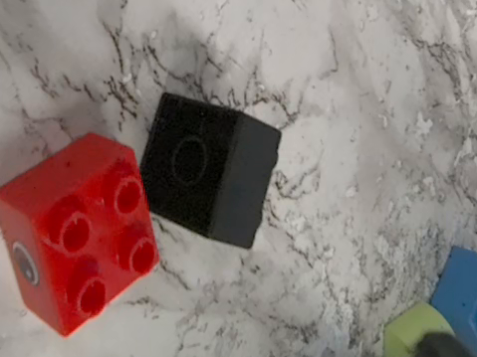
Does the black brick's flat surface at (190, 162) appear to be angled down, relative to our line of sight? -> no
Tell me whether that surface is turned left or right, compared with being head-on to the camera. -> left
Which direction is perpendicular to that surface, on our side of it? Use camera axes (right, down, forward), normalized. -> x=-0.58, y=-0.14, z=-0.80
